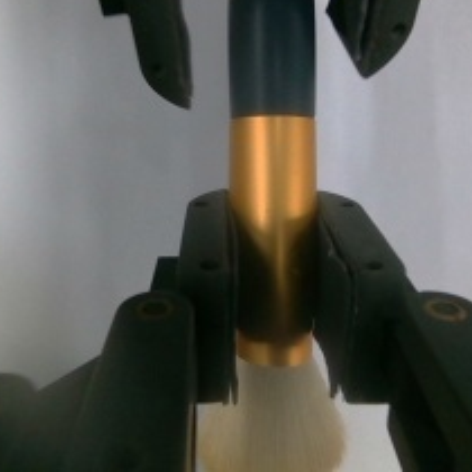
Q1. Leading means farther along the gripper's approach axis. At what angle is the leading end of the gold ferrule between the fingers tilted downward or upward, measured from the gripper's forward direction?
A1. 75° upward

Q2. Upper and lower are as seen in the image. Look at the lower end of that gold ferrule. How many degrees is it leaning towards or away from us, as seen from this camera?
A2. 7° away from us

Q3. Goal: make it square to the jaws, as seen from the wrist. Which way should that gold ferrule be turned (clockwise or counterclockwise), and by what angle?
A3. 0°

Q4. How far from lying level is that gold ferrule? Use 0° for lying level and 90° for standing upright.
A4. 4°

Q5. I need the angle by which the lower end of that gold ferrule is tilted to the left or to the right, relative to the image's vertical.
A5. 1° to the left

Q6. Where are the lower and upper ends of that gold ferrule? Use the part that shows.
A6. [274, 364] and [277, 115]

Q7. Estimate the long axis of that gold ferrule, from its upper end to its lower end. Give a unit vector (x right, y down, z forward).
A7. x=-0.01, y=0.99, z=0.12

